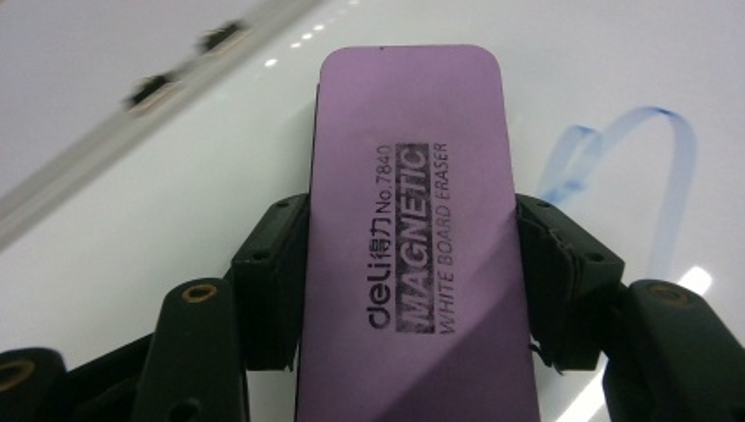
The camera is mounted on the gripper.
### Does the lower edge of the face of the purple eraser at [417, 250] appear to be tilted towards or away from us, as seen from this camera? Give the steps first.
Normal (right, down, forward): (-0.04, -0.31, -0.95)
Result: towards

